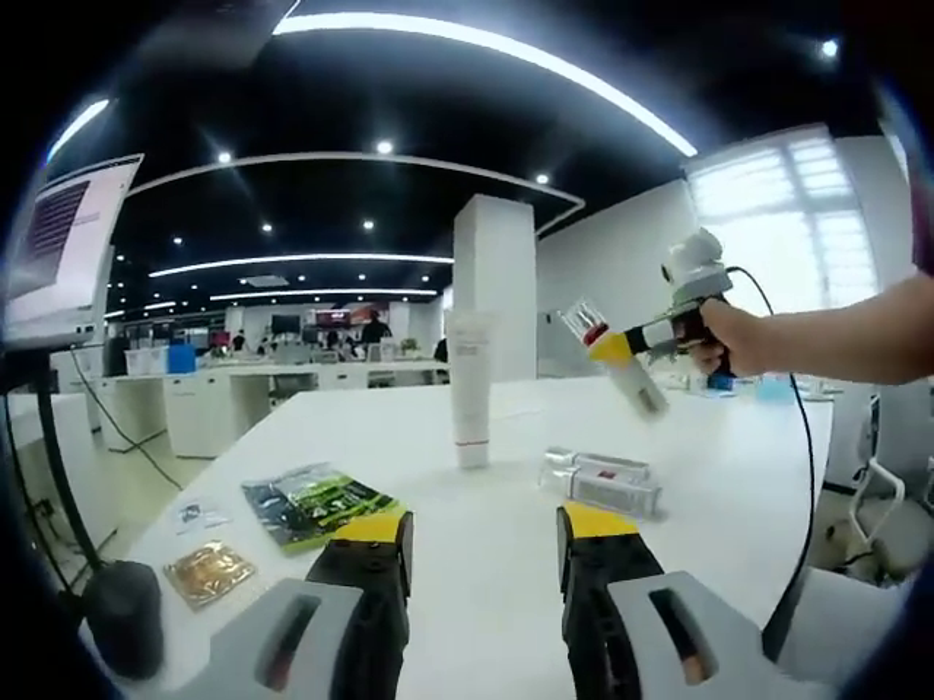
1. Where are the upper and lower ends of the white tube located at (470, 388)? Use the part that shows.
(467, 309) and (472, 467)
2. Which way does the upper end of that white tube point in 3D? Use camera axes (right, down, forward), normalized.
x=-0.03, y=-1.00, z=0.00
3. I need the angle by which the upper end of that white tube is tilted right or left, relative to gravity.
1° left
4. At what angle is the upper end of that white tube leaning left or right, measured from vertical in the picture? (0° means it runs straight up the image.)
2° left
